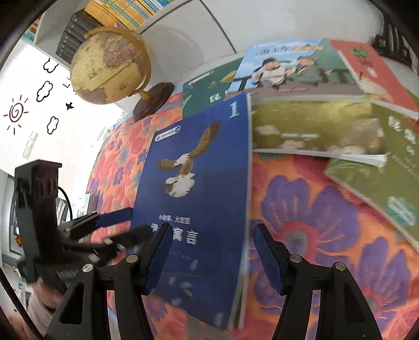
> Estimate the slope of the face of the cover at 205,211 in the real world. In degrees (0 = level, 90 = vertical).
6°
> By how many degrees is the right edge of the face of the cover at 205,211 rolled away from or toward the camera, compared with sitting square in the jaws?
Toward by 34°
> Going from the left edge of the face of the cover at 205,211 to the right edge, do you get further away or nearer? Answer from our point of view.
Nearer
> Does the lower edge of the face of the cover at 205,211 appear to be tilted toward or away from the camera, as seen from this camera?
Toward
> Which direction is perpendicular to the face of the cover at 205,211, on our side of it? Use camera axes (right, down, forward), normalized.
x=-0.57, y=-0.35, z=-0.74
